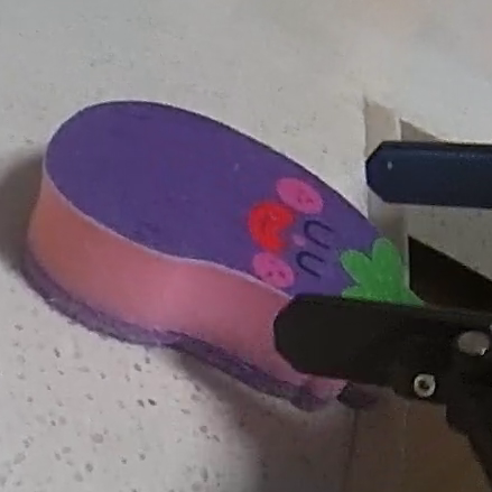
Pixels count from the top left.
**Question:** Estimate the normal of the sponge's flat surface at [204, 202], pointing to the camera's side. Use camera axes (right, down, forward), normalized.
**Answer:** (0.39, -0.71, -0.58)

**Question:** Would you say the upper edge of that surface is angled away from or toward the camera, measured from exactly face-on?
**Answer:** Away

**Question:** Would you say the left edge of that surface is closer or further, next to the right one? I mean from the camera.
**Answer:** Closer

